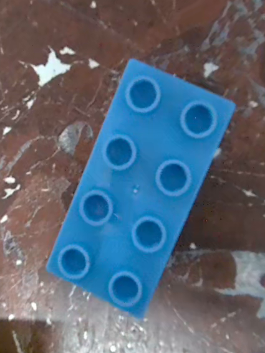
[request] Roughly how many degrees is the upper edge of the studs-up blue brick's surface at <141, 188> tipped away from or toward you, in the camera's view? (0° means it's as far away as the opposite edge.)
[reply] Toward by 6 degrees
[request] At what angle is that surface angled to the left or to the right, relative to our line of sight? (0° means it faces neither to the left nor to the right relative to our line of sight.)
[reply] Left by 4 degrees
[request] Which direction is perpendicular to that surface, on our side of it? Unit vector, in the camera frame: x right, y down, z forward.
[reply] [-0.09, 0.08, -0.99]
